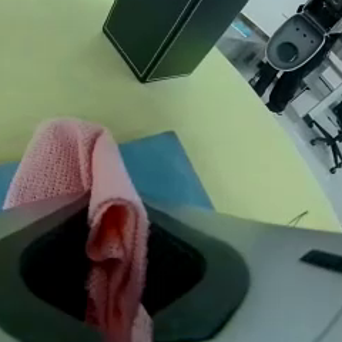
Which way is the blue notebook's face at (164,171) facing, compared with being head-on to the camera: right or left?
Right.
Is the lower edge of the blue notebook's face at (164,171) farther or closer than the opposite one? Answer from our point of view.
Closer.
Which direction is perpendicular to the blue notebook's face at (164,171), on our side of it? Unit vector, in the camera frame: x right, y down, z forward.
(0.53, -0.34, -0.78)
